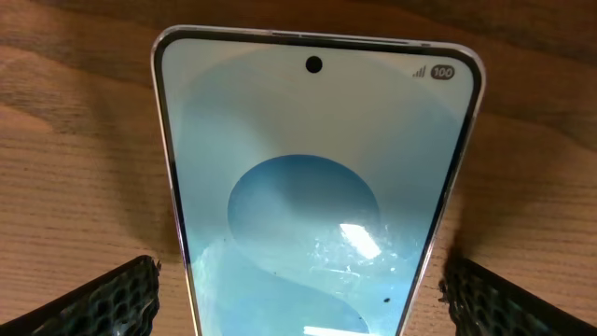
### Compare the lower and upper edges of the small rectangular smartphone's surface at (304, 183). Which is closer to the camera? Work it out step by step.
Normal (right, down, forward): [-0.05, 0.43, -0.90]
Result: the upper edge

